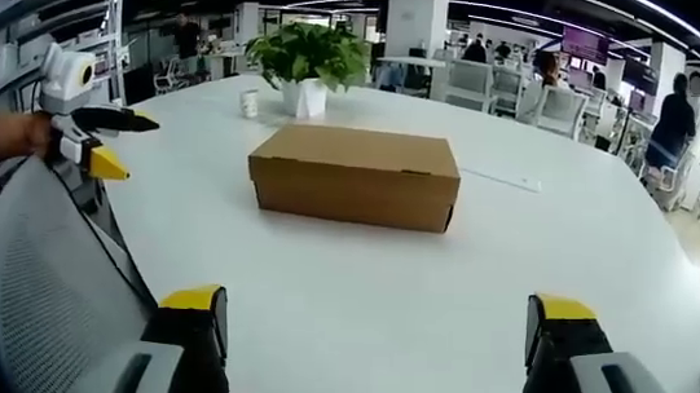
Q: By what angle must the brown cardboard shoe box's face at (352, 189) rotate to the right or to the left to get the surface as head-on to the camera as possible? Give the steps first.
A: Normal (right, down, forward): [-0.20, 0.55, -0.81]
Result: turn it 13° to the right
